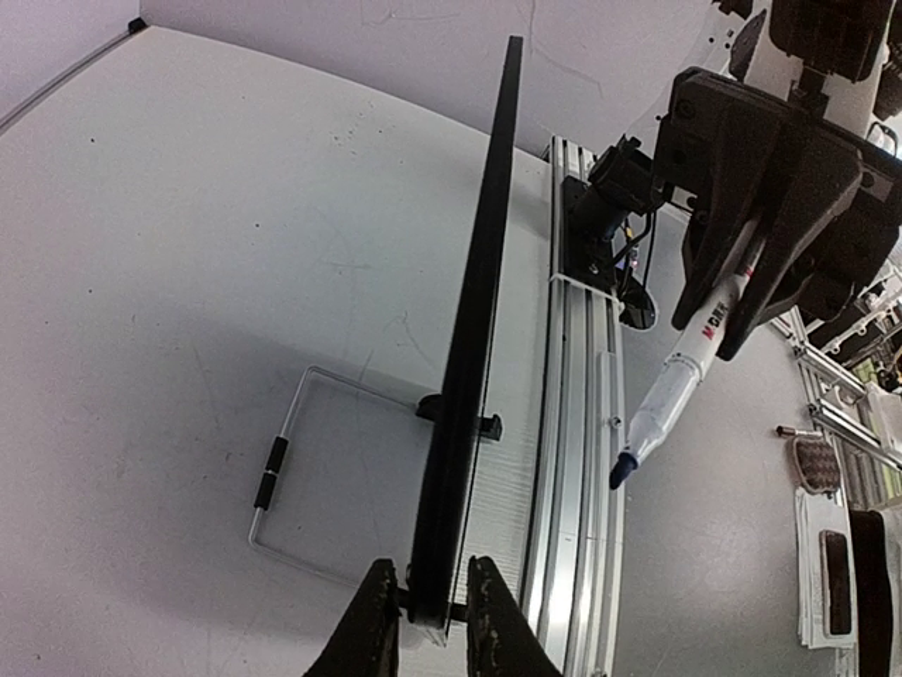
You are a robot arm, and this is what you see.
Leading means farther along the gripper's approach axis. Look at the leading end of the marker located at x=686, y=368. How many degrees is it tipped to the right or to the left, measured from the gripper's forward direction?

46° to the right

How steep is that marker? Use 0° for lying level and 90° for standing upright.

11°

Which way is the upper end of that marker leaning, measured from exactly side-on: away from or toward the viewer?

away from the viewer

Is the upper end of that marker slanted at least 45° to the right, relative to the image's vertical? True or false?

false

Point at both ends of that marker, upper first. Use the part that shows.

x=751, y=241 and x=610, y=488

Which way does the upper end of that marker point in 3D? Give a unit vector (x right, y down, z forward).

x=0.66, y=-0.61, z=0.44

